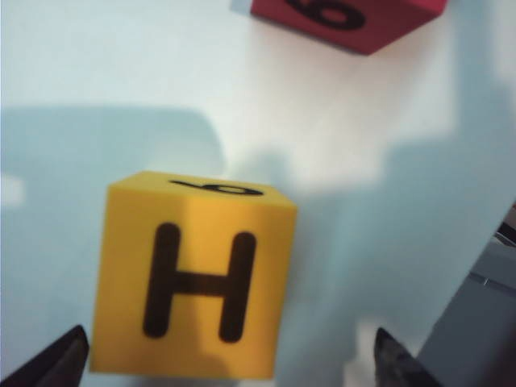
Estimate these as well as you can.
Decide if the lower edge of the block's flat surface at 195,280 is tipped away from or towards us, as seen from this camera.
Away

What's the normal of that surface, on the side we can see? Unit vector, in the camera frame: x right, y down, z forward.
[0.12, 0.09, -0.99]

